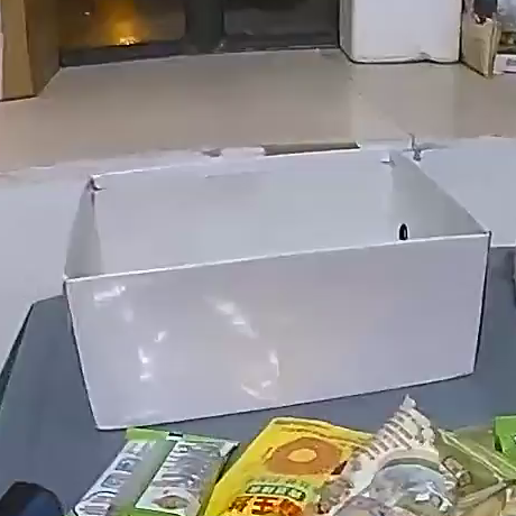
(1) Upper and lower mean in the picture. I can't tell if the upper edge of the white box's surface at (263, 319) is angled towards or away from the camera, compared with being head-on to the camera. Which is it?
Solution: towards
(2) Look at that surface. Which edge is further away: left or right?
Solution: right
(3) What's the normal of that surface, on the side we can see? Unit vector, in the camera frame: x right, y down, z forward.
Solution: [0.15, 0.44, -0.89]
